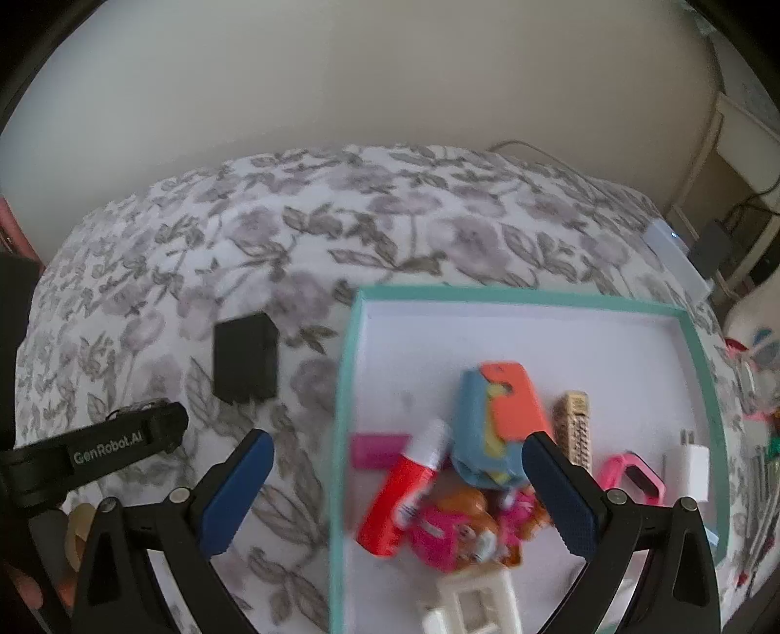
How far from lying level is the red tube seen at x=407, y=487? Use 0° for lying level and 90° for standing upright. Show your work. Ends: lower x=372, y=553; upper x=439, y=419
Axis, upper to lower (right, down, forward): x=-0.44, y=0.82, z=-0.37
Up: x=-0.04, y=-0.56, z=-0.83
Result: 8°
